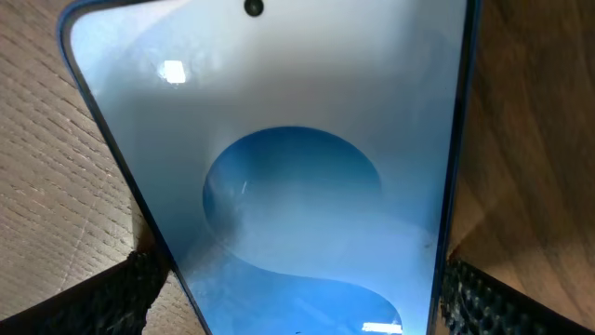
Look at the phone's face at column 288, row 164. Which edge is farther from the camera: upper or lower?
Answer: Lower
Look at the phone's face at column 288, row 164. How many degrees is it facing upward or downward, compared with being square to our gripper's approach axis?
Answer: 4 degrees down
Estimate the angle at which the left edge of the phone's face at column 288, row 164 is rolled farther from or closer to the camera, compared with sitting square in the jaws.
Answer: 0 degrees
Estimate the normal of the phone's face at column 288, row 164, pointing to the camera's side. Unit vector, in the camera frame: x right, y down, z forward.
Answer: [-0.02, 0.49, -0.87]
